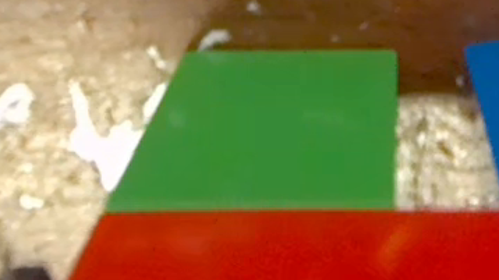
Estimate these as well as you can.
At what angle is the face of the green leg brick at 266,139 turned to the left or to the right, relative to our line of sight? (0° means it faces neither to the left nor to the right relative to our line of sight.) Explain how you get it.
Normal (right, down, forward): [-0.06, -0.88, -0.47]
Result: 7 deg left.

